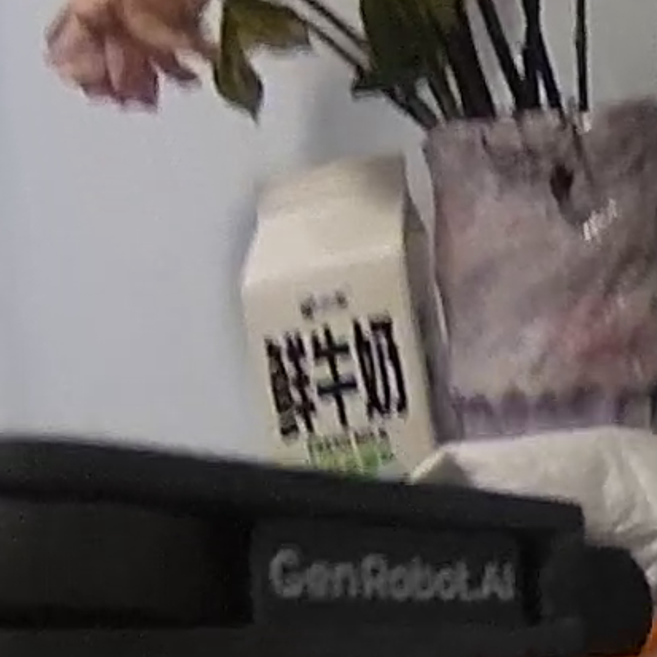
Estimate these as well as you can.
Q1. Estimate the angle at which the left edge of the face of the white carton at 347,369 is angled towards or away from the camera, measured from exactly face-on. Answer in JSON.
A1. {"direction": "away", "degrees": 14}

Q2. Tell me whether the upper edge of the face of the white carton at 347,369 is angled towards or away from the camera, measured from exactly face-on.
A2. towards

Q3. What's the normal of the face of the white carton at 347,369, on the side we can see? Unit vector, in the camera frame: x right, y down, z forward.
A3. [-0.25, 0.11, -0.96]

